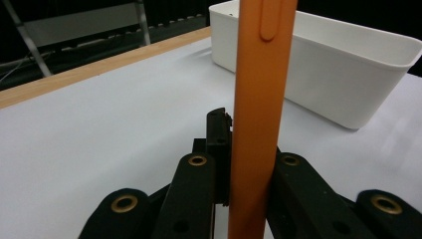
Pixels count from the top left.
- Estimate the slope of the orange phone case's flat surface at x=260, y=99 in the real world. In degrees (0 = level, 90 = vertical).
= 70 deg.
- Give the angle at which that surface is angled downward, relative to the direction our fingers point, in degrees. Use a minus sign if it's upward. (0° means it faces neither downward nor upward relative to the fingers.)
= 5
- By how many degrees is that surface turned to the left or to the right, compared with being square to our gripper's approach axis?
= To the left by 2 deg.
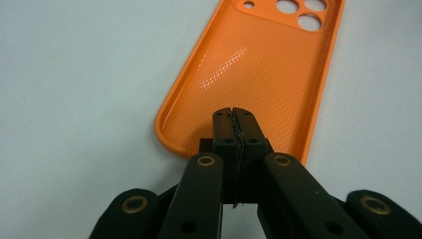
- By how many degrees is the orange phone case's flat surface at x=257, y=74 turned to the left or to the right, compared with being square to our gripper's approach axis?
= To the right by 1 deg.
